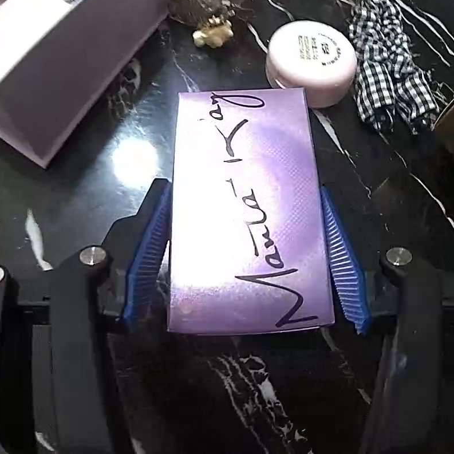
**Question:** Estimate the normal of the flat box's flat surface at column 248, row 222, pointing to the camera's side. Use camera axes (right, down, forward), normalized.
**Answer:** (-0.02, -0.24, -0.97)

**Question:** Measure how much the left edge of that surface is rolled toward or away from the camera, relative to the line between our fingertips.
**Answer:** 0°

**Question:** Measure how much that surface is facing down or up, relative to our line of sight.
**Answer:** 15° up

